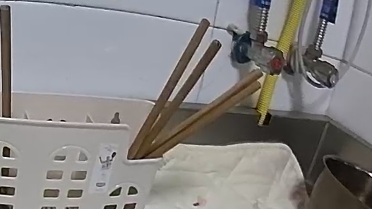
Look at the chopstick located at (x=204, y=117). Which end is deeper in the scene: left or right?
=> the left end
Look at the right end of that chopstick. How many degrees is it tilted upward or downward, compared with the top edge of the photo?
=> upward by 35 deg
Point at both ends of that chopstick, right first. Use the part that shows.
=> (x=262, y=75) and (x=144, y=158)
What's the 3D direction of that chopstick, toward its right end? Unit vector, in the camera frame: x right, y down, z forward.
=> x=0.79, y=-0.56, z=-0.24
